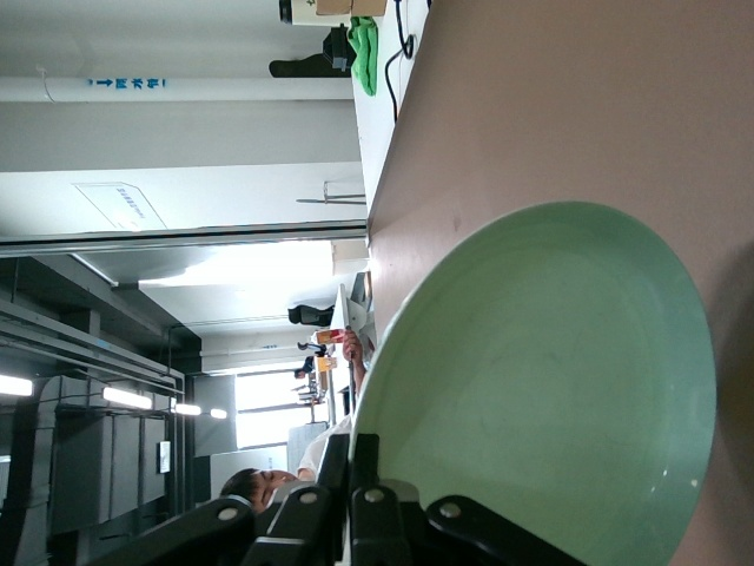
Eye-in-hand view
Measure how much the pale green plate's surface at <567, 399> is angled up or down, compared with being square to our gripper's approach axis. 1 degree down
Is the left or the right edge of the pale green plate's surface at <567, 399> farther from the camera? right
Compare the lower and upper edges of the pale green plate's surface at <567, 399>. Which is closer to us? upper
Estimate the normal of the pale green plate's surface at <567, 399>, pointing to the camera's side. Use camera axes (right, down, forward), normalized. x=0.11, y=0.09, z=-0.99
